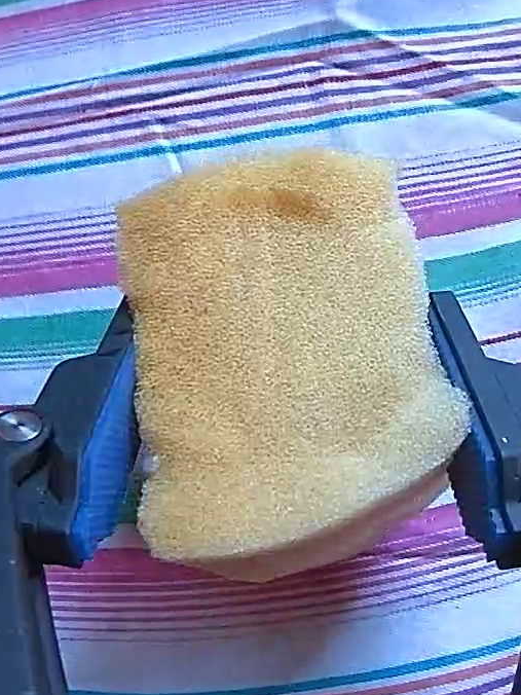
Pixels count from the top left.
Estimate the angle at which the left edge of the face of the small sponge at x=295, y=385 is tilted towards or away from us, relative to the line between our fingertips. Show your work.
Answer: Normal (right, down, forward): (-0.09, -0.37, -0.92)
Line between the fingertips: (1.00, 0.01, -0.04)
Result: away by 3 deg
